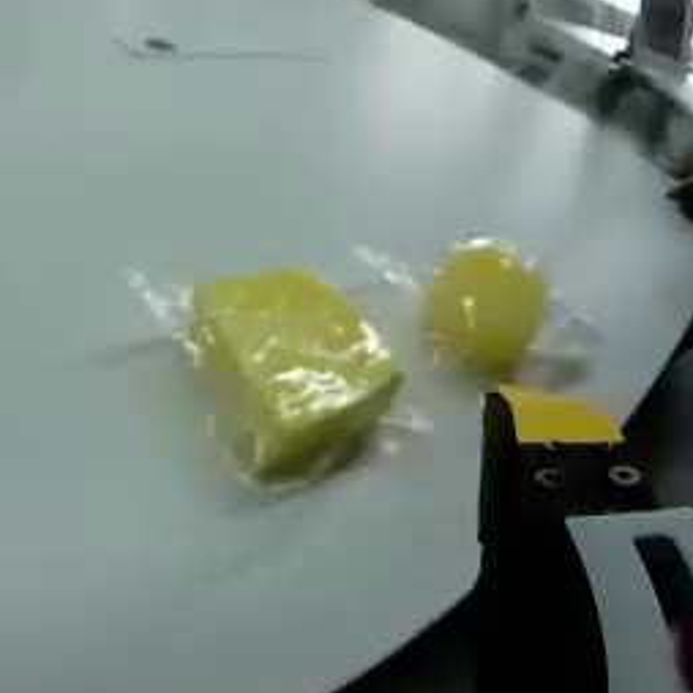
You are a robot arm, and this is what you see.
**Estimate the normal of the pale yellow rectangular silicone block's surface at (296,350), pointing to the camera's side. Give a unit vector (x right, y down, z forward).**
x=0.32, y=-0.63, z=-0.70

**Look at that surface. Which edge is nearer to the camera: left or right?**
the left edge

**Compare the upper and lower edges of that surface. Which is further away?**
the upper edge

